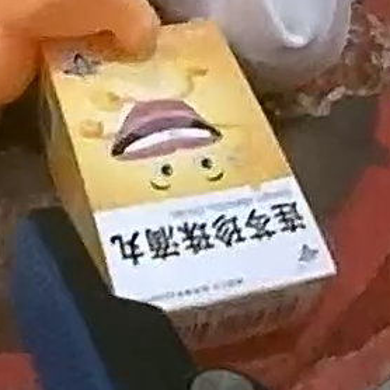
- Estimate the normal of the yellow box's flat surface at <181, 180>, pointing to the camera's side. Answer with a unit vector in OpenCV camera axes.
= [0.18, -0.62, -0.76]
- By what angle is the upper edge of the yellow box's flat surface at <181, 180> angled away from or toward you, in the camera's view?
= Away by 40 degrees.
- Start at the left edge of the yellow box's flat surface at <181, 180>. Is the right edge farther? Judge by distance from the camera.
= Yep.
